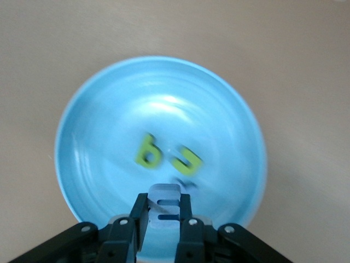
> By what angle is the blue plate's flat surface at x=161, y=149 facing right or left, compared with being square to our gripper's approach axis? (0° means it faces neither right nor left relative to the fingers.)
Left by 5 deg.
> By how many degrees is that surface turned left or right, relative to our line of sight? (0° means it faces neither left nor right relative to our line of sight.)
Left by 10 deg.
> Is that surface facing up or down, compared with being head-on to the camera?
Down.
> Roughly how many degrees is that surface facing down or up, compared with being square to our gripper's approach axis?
Down by 4 deg.
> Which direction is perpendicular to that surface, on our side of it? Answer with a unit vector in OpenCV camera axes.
x=-0.10, y=0.14, z=-0.98
